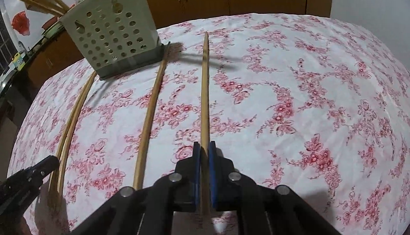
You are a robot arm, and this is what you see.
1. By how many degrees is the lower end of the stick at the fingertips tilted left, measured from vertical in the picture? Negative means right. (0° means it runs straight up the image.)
0
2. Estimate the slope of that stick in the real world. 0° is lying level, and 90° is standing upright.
1 degree
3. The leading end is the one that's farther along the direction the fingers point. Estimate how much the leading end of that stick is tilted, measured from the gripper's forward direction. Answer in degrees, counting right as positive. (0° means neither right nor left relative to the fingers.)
1
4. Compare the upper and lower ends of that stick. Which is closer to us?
lower
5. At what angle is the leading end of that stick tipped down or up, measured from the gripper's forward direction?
up by 36 degrees
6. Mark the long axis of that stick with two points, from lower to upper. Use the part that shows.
(x=204, y=215) and (x=205, y=32)
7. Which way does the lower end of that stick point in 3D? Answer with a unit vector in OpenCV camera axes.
(-0.01, 0.81, -0.58)
